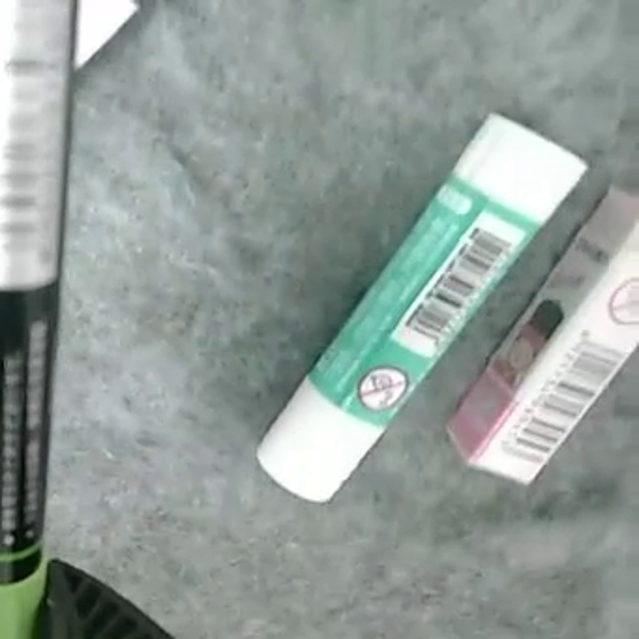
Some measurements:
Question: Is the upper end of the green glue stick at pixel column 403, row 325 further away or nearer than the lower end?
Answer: nearer

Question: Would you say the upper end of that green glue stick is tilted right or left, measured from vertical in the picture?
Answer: right

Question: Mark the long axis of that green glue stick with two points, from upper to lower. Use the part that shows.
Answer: column 540, row 135 and column 284, row 488

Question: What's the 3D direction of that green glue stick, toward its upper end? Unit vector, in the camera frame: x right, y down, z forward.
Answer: [0.52, -0.83, -0.20]

